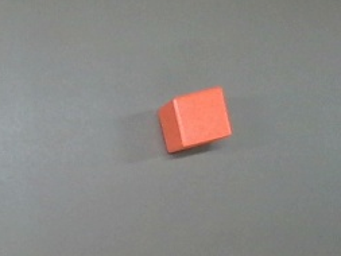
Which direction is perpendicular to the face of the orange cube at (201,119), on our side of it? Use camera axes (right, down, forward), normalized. x=0.29, y=-0.15, z=-0.94
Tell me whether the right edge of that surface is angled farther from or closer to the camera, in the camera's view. farther from the camera
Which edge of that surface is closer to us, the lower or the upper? the lower edge
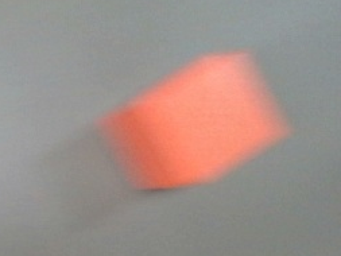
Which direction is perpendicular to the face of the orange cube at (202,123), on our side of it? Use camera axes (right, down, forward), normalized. x=0.47, y=-0.14, z=-0.87
